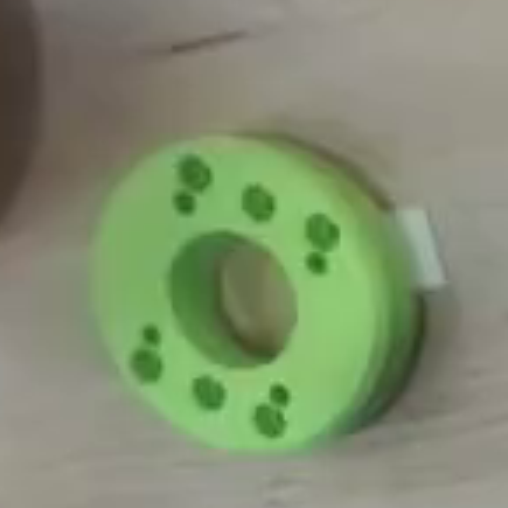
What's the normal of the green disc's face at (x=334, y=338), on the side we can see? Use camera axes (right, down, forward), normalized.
x=-0.58, y=0.05, z=-0.82

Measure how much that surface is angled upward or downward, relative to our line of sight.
down by 7°

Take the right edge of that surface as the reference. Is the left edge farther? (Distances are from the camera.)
yes

